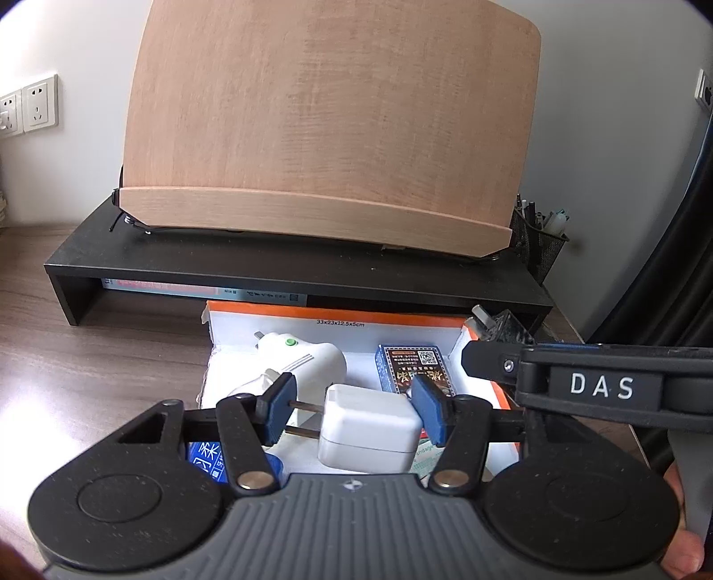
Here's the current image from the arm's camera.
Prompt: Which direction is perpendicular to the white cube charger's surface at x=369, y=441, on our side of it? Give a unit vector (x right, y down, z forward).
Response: [-0.06, 0.04, -1.00]

